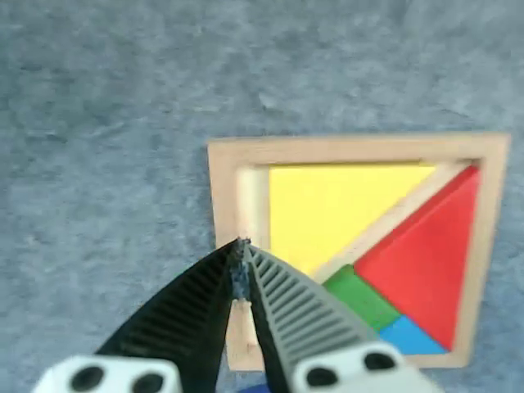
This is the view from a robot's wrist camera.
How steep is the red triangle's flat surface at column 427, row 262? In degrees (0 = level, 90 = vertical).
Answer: 0 deg
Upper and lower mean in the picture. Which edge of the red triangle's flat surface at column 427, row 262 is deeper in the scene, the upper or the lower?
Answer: The lower edge
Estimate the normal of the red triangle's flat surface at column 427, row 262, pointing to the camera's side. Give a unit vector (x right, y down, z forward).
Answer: (-0.02, 0.33, -0.94)
